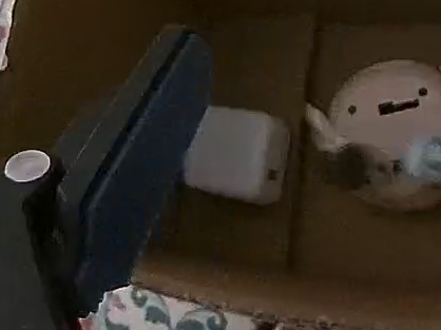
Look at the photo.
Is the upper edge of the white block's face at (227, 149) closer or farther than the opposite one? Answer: Farther.
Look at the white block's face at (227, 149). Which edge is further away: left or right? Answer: Left.
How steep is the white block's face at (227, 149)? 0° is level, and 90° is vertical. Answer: 2°.
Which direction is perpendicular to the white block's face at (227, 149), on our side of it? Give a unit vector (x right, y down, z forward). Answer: x=-0.41, y=-0.18, z=-0.89
